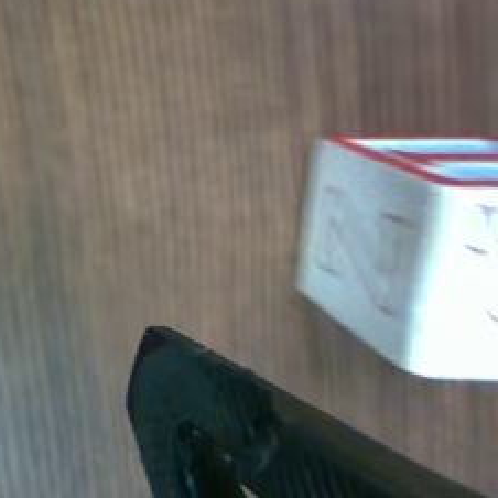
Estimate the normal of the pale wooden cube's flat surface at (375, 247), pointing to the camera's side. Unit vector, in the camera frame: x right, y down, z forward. (-0.88, 0.04, -0.46)
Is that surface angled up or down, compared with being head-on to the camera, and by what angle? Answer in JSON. {"direction": "down", "degrees": 5}
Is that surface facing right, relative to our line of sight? no
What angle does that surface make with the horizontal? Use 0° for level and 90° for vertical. 88 deg
